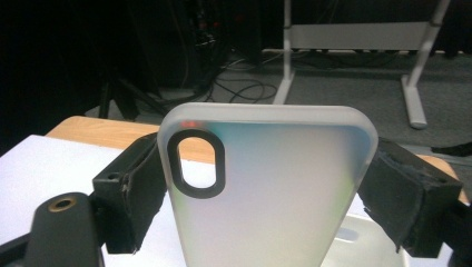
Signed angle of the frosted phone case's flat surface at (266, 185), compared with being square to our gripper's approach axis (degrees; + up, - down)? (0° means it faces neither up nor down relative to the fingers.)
-14
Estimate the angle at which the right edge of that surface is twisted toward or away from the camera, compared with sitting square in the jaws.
1 degree toward
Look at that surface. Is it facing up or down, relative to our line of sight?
Down
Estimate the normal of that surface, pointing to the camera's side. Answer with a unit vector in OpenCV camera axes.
x=-0.01, y=0.52, z=-0.86
